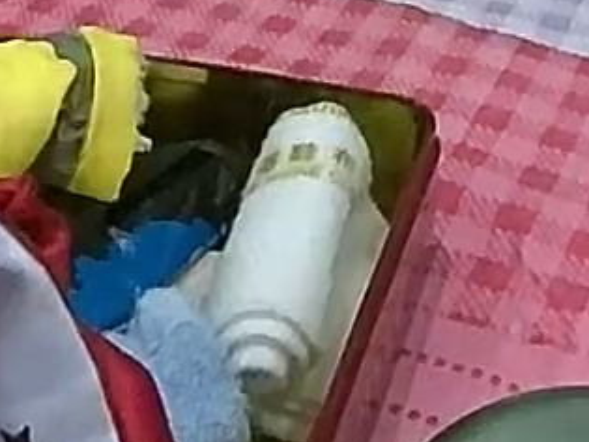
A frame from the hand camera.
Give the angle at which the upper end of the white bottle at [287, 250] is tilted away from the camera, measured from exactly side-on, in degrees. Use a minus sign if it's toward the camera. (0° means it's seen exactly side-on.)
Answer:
38
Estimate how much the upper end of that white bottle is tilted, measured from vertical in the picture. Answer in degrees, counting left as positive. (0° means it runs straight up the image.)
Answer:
-15
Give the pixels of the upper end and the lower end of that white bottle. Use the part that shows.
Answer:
[327, 101] and [247, 398]
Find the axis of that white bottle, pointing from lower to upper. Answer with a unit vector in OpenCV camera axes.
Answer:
[0.21, -0.76, 0.62]
